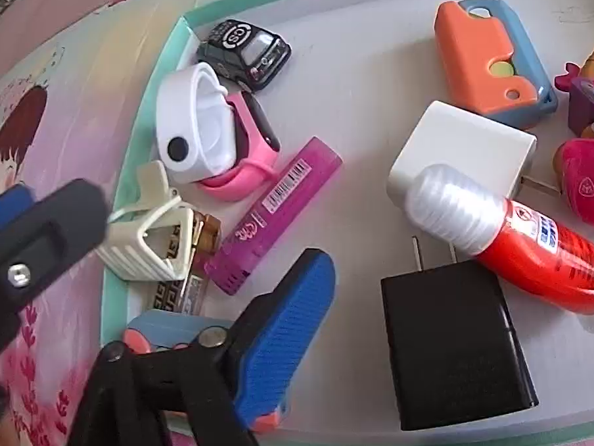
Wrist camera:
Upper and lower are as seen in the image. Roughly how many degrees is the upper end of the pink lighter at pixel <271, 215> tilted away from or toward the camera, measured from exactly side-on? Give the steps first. Ends: upper <330, 147>; lower <216, 286>
Axis, lower to upper (right, down, forward): x=0.65, y=-0.75, z=-0.08
Result: Toward by 7°
